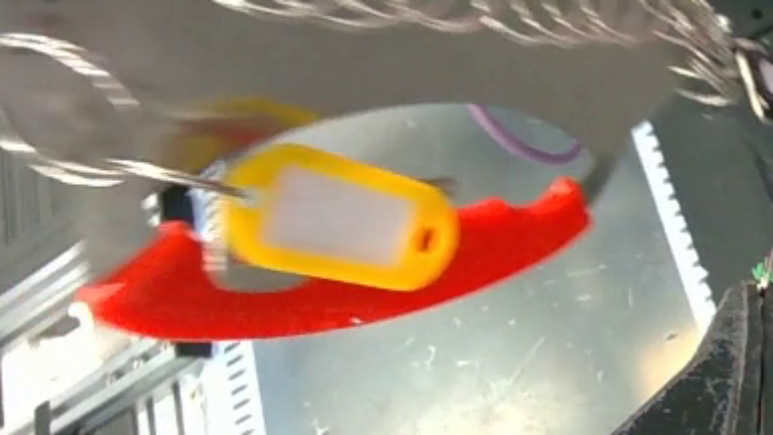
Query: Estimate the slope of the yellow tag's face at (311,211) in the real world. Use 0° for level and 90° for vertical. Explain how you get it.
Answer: Normal (right, down, forward): x=0.50, y=0.26, z=-0.83
Up: x=-0.71, y=-0.19, z=-0.68
Result: 81°
